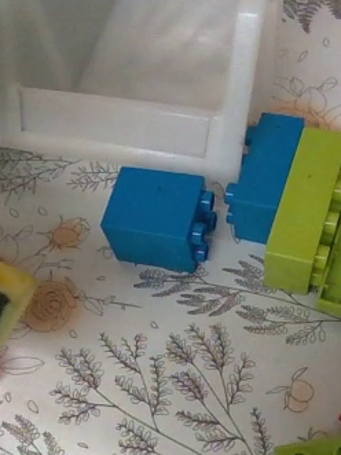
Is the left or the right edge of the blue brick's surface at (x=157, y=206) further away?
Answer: Left
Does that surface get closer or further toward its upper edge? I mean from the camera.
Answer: Further
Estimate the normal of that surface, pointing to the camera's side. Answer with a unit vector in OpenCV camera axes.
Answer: [-0.14, -0.51, -0.85]
